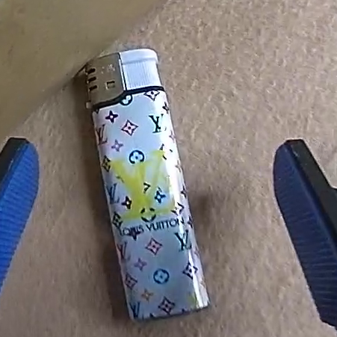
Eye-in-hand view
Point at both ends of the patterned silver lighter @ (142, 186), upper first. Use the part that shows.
(116, 52) and (170, 317)
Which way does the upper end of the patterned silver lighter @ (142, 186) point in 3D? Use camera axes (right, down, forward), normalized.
[-0.21, -0.97, 0.13]
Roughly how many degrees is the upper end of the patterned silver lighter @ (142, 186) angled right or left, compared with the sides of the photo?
Left by 12°
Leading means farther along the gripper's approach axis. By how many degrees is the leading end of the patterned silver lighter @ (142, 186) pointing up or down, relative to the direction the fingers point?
Up by 50°
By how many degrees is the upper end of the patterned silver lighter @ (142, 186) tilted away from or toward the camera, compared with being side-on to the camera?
Away by 7°
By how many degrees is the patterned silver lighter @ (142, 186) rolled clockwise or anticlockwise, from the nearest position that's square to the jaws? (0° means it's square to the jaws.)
Anticlockwise by 15°
